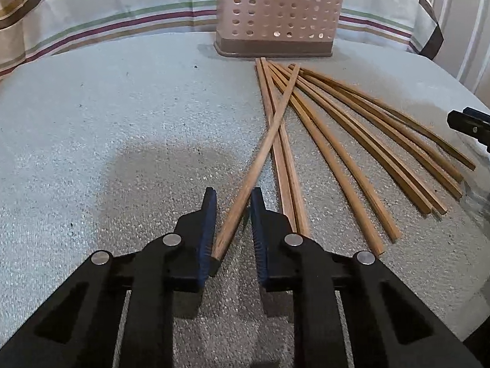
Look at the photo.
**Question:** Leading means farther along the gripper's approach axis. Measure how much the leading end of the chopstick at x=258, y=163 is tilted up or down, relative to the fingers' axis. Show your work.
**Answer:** Ends: upper x=298, y=65; lower x=213, y=259
Axis, lower to upper (right, down, forward): x=0.34, y=-0.74, z=0.58
Fingers: x=-0.06, y=-0.45, z=0.89
Result: Up by 26°.

